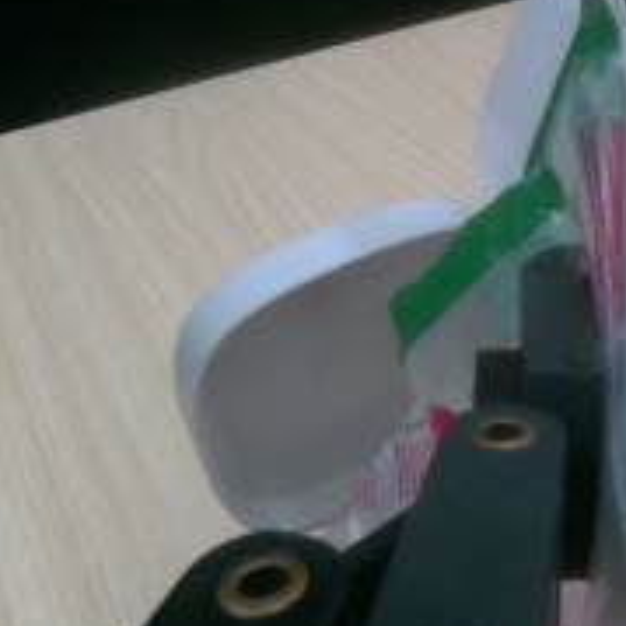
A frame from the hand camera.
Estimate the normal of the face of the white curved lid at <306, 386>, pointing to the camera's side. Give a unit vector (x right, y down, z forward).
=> [0.46, 0.61, -0.64]
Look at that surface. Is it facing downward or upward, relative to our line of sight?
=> downward
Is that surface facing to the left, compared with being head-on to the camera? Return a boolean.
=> false
